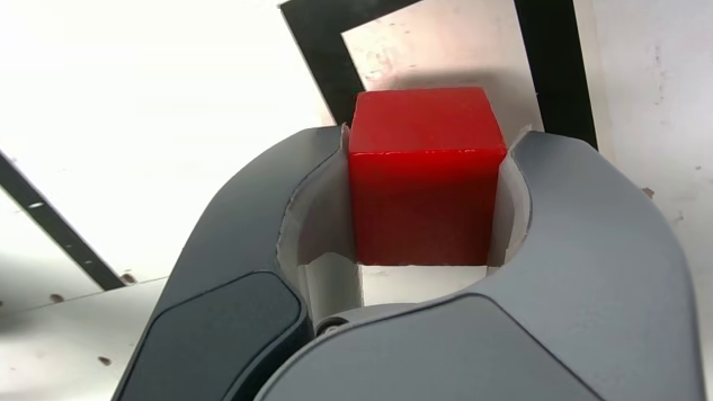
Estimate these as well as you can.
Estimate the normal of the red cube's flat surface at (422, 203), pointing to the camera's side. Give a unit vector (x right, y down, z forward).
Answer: x=-0.08, y=0.55, z=-0.83
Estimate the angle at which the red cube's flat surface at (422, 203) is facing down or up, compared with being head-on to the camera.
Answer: Down by 34°
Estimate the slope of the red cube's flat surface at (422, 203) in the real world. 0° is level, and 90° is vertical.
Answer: 4°
